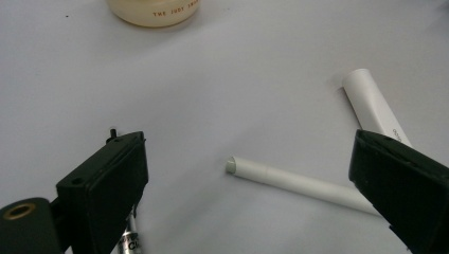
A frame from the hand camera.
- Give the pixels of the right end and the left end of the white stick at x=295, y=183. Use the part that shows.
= x=381, y=207 and x=226, y=163
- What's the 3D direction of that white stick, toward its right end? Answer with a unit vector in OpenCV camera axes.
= x=0.96, y=0.27, z=-0.06
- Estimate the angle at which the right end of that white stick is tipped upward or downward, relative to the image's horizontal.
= down by 16 deg
